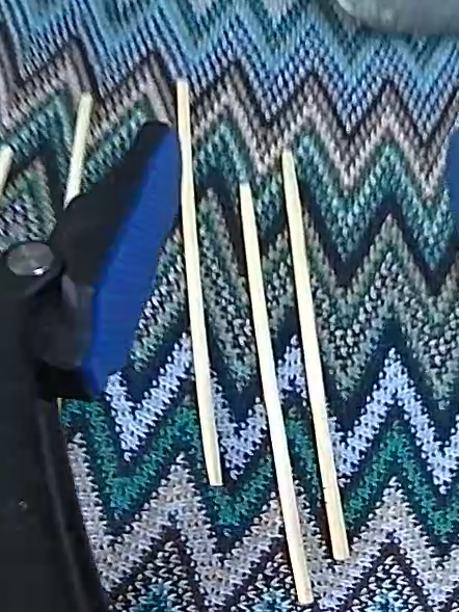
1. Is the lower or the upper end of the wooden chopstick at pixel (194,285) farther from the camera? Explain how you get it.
Ends: upper (183,79); lower (215,486)
Axis, lower to upper (right, down, forward): x=-0.08, y=-0.97, z=0.21
Result: Upper
